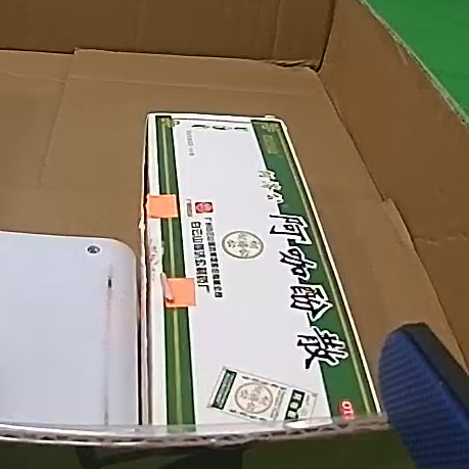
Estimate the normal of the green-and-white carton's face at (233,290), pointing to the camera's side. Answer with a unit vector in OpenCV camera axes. (0.14, -0.76, -0.63)
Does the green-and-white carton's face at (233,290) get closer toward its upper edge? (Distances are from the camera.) No
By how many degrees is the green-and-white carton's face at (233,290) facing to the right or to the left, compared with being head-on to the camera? 12 deg right
